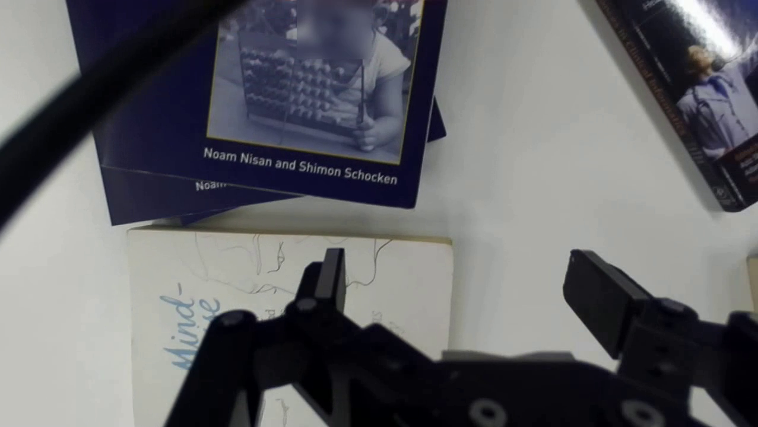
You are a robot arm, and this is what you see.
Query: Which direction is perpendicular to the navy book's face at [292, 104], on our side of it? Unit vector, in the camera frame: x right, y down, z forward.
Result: (-0.01, 0.09, -1.00)
